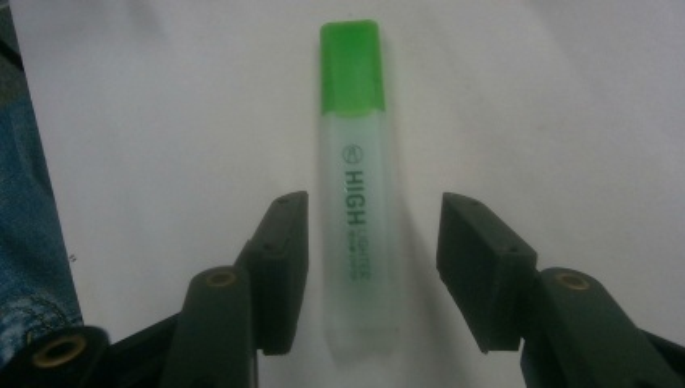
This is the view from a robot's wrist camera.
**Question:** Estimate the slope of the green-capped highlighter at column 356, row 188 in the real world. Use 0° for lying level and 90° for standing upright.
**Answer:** 9°.

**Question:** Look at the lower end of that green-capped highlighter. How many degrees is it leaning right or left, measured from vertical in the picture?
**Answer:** Right by 3°.

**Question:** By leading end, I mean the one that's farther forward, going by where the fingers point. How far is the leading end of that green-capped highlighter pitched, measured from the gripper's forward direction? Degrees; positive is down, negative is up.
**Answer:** -69

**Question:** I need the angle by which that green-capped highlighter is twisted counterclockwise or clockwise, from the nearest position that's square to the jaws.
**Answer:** Counterclockwise by 3°.

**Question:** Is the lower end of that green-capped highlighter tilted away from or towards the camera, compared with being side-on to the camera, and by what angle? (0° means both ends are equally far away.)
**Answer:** Towards by 5°.

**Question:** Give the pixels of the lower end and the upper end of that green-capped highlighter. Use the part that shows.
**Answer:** column 365, row 352 and column 348, row 22

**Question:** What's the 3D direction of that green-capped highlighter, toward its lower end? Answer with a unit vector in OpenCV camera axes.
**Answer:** [0.05, 1.00, -0.06]

